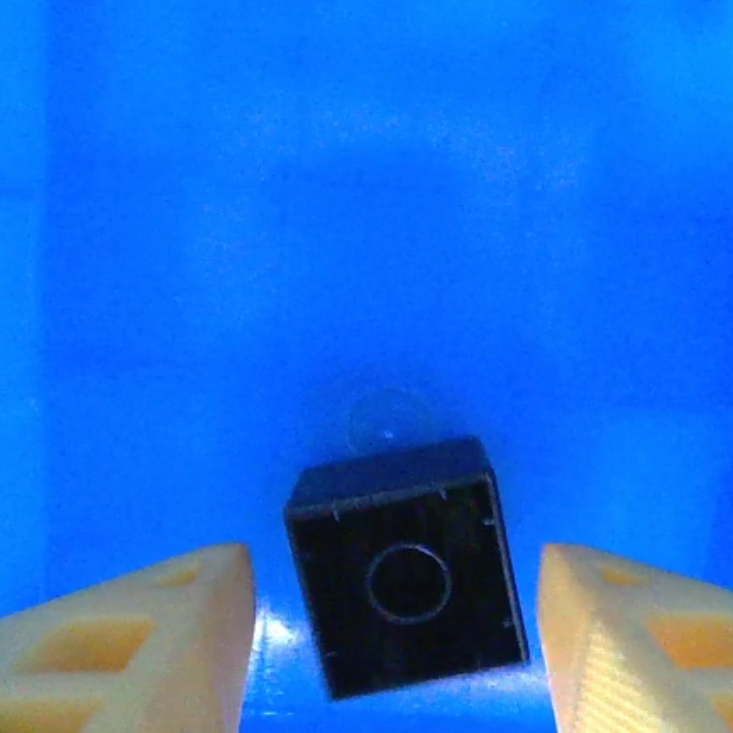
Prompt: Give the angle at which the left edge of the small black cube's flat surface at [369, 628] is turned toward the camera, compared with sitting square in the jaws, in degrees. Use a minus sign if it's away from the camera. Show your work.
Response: Normal (right, down, forward): [-0.07, 0.21, -0.98]
Line between the fingertips: [1.00, -0.01, -0.04]
Result: -2

